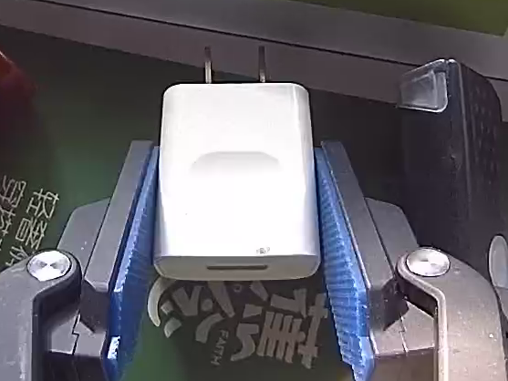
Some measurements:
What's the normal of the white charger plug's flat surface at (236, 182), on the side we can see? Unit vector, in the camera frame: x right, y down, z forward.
x=-0.05, y=-0.31, z=-0.95
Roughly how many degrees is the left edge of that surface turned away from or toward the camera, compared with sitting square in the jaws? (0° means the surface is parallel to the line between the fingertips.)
away from the camera by 5°
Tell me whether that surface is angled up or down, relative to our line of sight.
up
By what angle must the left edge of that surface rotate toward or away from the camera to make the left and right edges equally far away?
turn it toward the camera by 4°
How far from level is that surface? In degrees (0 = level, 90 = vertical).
0°
